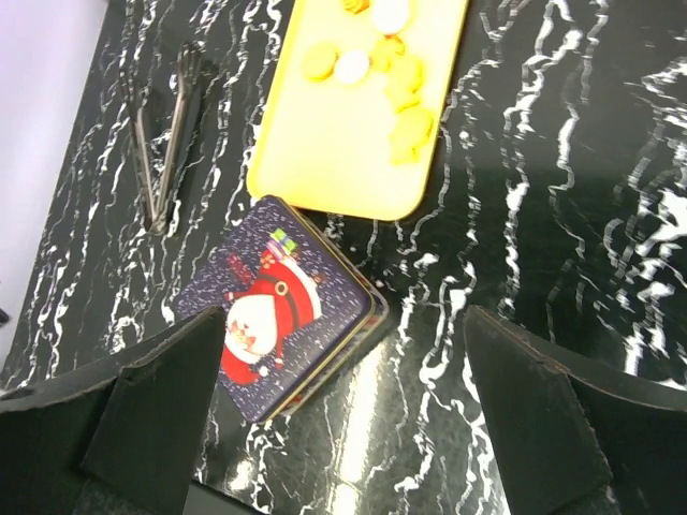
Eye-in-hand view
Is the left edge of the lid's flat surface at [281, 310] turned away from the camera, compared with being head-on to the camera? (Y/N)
Y
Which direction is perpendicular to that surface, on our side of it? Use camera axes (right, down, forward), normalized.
(-0.41, -0.19, -0.89)
